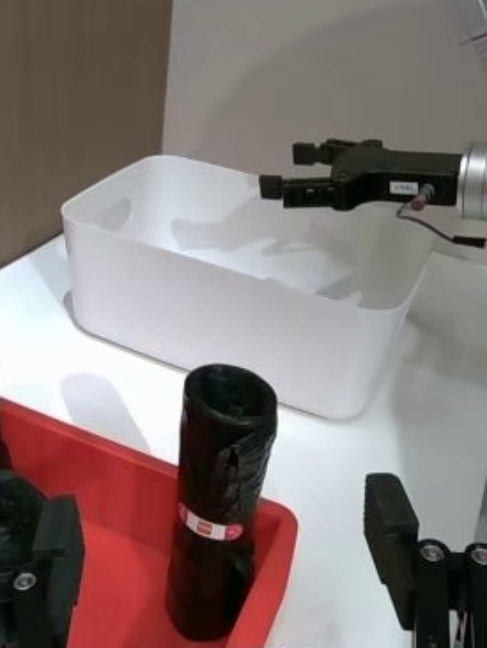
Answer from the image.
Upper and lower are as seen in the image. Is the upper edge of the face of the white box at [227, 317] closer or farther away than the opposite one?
Closer
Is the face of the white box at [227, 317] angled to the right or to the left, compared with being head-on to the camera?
To the left
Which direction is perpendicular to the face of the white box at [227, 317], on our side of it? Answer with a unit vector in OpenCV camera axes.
(-0.38, 0.51, -0.77)
